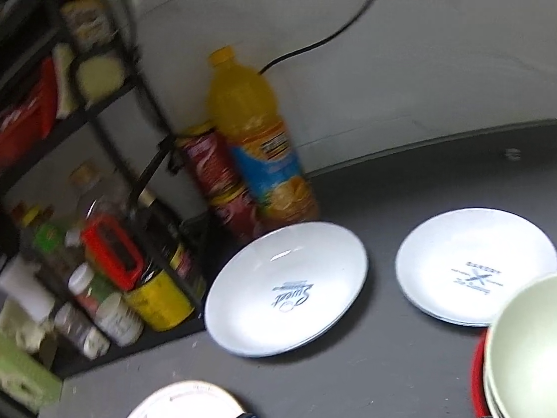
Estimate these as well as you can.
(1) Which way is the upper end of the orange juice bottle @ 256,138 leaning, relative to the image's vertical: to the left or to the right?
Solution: Left
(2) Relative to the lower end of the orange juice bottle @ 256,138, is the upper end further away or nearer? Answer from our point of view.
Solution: Nearer
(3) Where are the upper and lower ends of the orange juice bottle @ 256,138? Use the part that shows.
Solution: 217,49 and 297,228
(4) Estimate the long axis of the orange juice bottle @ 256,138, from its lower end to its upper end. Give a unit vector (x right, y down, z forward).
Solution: (-0.40, -0.83, -0.39)
